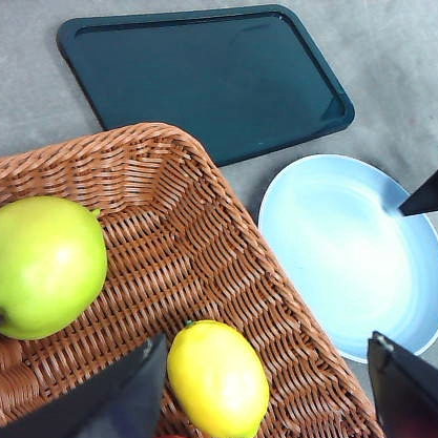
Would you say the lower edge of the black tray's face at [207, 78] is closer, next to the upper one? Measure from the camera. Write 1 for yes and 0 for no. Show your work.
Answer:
Normal (right, down, forward): [0.33, -0.46, -0.83]
Result: 1
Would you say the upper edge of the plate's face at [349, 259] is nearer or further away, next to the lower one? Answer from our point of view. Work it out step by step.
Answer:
Normal (right, down, forward): [0.34, -0.43, -0.84]
Result: Further away.
